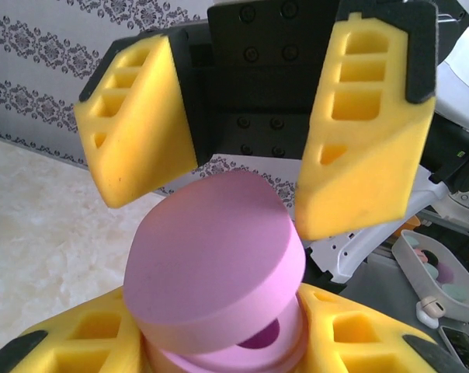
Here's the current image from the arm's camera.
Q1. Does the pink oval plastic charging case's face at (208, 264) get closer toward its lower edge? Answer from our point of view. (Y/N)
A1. Y

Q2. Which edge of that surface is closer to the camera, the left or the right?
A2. Right.

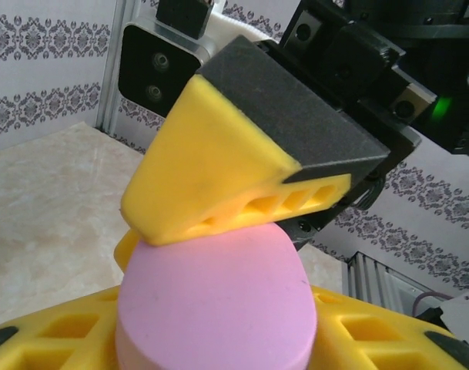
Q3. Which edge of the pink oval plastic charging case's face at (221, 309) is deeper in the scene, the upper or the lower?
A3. Upper.

